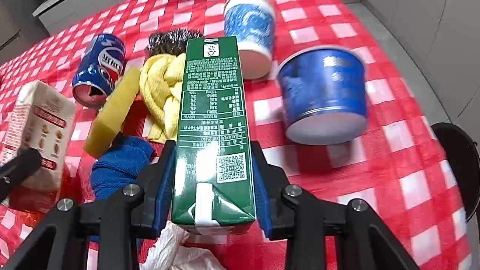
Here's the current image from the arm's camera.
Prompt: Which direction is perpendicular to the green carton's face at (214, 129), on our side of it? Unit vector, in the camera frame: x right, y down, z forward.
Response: (0.00, -0.48, -0.88)

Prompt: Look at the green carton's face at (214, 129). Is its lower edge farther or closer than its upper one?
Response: Closer.

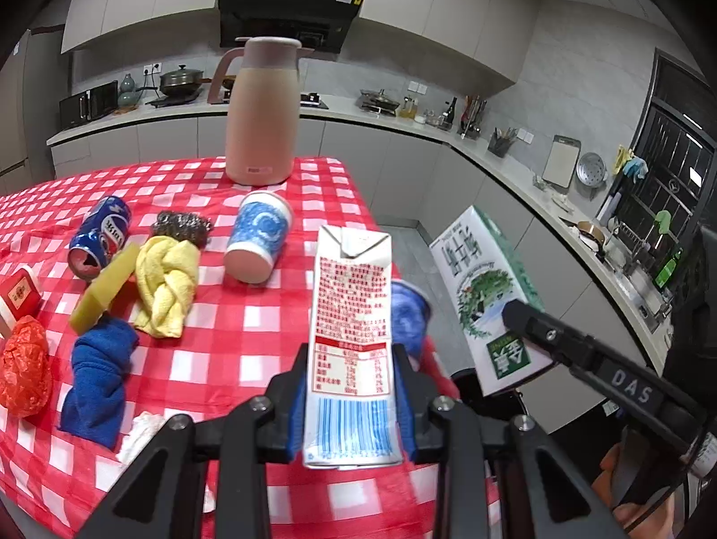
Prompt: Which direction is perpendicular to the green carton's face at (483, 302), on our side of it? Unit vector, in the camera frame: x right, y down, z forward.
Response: (-0.81, -0.19, -0.56)

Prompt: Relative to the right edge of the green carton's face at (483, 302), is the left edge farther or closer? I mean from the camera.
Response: Farther.

